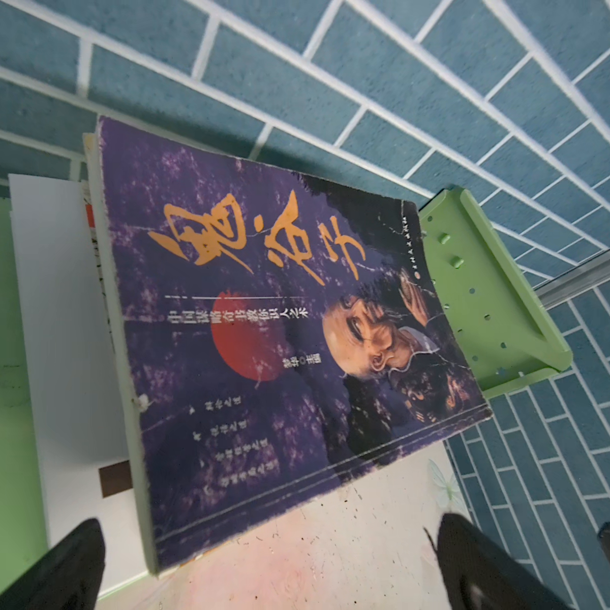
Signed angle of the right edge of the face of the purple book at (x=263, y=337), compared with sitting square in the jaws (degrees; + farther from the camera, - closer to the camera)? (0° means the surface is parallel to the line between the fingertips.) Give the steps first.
Normal (right, down, forward): (0.60, -0.42, -0.68)
Line between the fingertips: (1.00, 0.00, 0.09)
Result: 32
